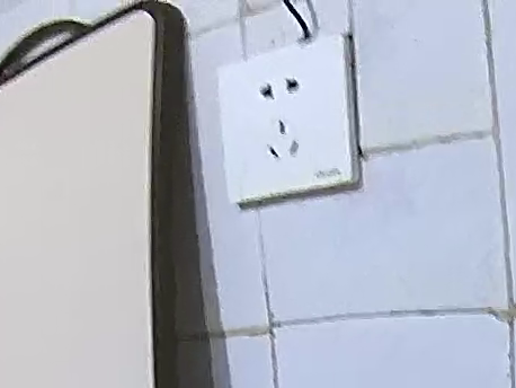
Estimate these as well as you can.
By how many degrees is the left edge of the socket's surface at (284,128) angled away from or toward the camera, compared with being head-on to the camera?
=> 38° away
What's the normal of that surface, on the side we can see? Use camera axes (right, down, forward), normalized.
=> [-0.64, -0.02, -0.77]
